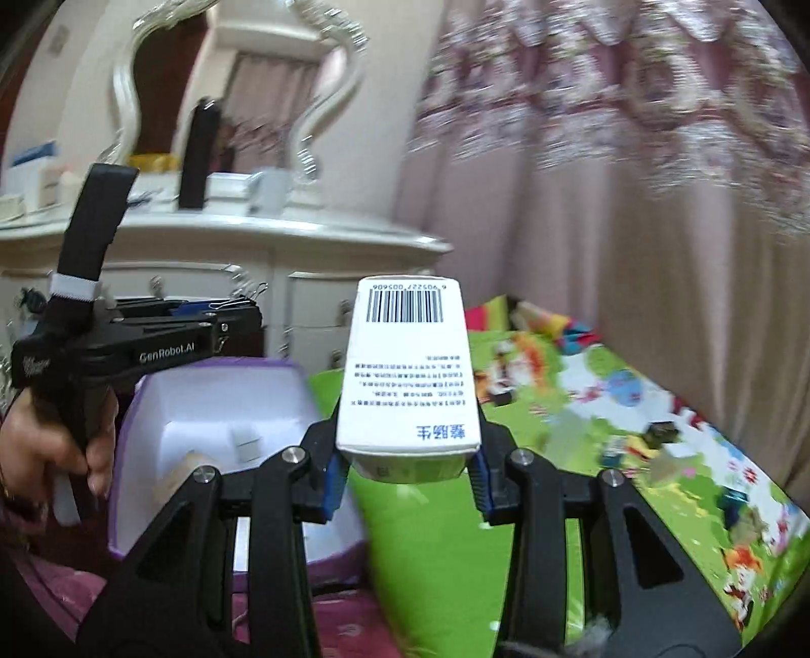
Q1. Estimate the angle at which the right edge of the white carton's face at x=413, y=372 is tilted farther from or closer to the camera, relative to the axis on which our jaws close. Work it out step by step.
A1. Normal (right, down, forward): (0.00, -0.57, -0.82)
Line between the fingertips: (1.00, 0.00, -0.01)
Result: 0 degrees

